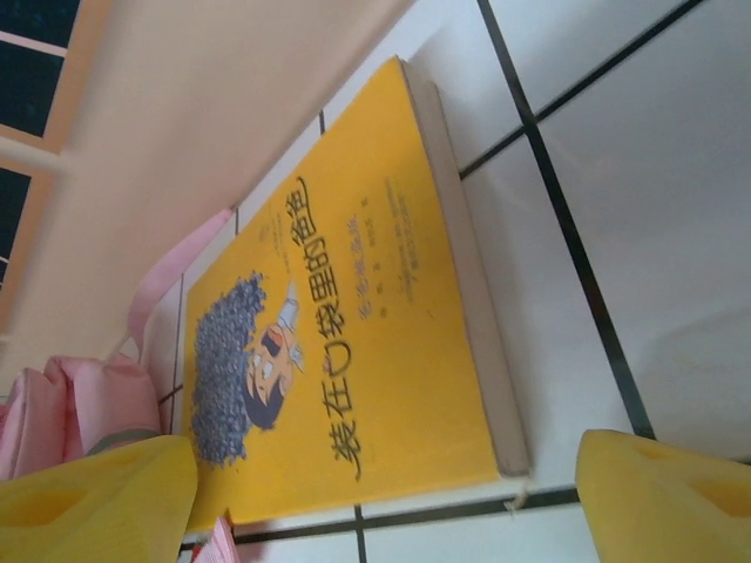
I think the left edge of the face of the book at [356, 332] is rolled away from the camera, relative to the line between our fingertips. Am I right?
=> Yep
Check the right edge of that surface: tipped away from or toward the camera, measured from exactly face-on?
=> Toward the camera
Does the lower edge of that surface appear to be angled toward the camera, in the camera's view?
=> Yep
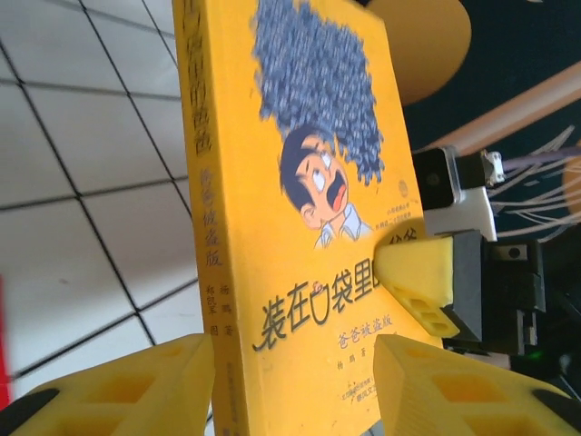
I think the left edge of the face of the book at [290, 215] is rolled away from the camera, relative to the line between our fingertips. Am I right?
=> Nope
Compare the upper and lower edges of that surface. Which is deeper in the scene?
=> The upper edge
